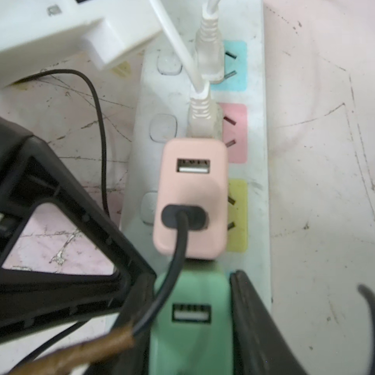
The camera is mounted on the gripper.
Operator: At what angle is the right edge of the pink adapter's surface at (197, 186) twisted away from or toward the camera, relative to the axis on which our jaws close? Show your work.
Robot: Normal (right, down, forward): (-0.09, -0.23, -0.97)
Line between the fingertips: (1.00, 0.01, -0.01)
Result: Toward by 5 deg
